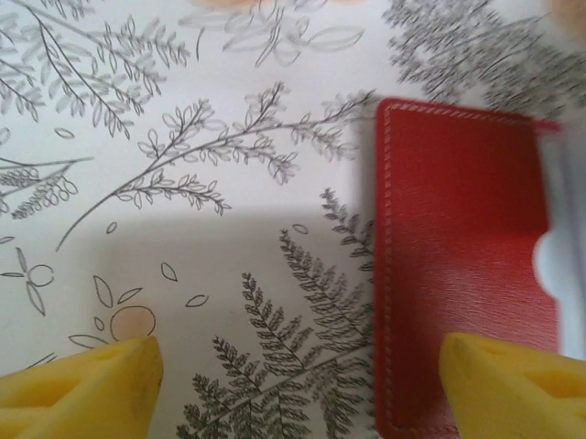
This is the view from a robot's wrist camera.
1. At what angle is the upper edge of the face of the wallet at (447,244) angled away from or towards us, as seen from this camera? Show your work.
Normal (right, down, forward): [0.14, -0.14, -0.98]
Result: Away from us by 5 degrees.
